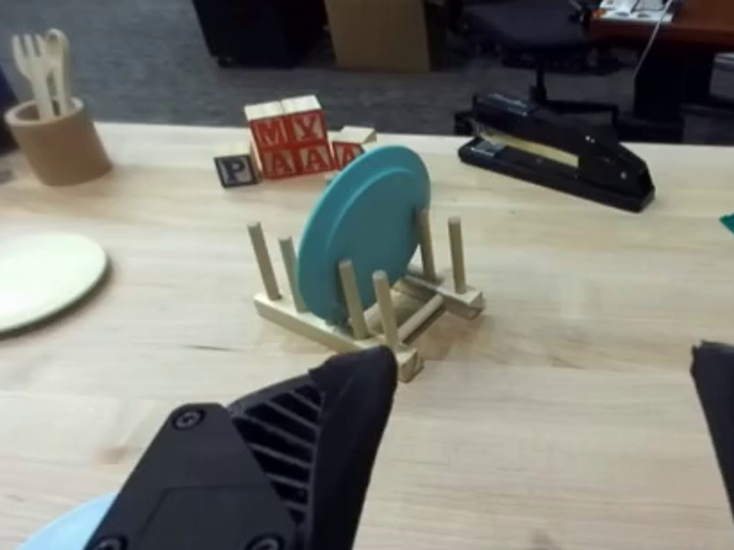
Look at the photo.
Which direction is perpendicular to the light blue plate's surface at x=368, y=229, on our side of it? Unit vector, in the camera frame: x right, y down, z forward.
(0.71, 0.40, -0.57)
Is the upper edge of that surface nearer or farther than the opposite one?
nearer
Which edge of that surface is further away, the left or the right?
right
